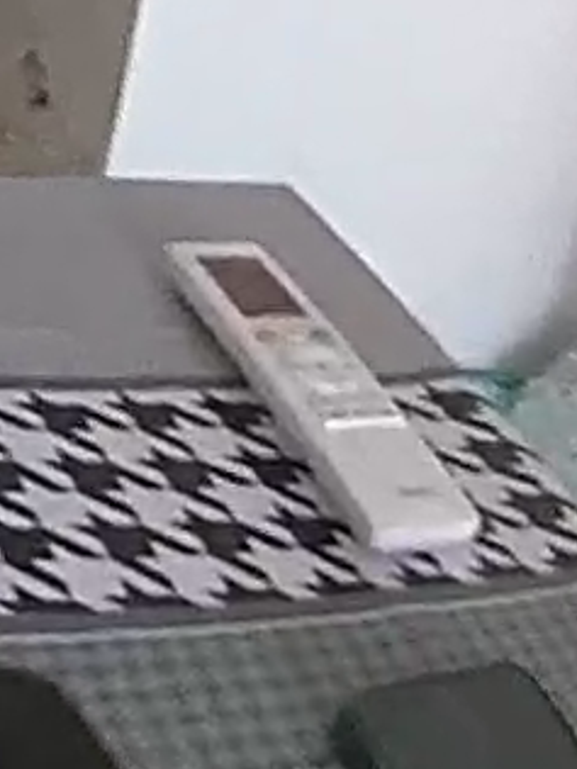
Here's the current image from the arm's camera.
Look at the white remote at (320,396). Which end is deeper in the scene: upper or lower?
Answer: upper
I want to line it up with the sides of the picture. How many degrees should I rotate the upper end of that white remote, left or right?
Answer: turn it 39° right
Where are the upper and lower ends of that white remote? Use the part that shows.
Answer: (182,230) and (450,567)
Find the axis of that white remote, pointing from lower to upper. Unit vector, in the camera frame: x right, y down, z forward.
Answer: [-0.48, -0.55, 0.68]
